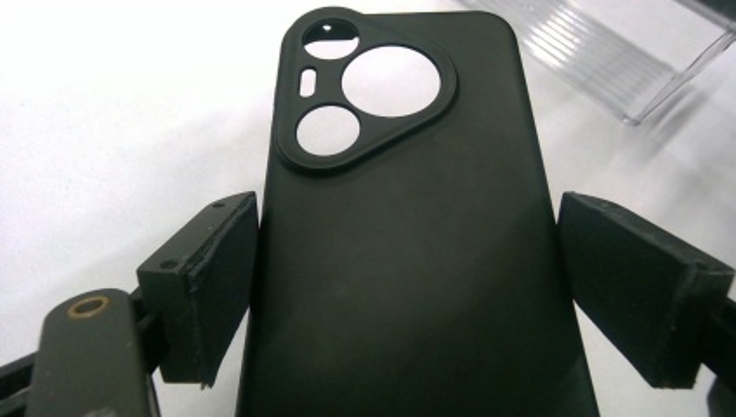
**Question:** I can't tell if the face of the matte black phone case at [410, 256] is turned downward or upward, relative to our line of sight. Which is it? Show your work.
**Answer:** Normal (right, down, forward): (-0.01, -0.41, -0.91)
Result: Up.

